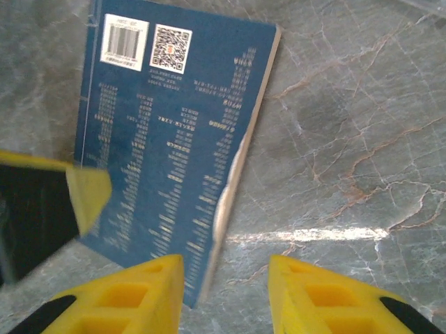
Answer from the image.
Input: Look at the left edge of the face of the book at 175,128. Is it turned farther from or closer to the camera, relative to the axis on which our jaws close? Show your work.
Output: Normal (right, down, forward): x=-0.26, y=0.20, z=-0.94
Line between the fingertips: x=1.00, y=0.00, z=-0.01
Result: farther
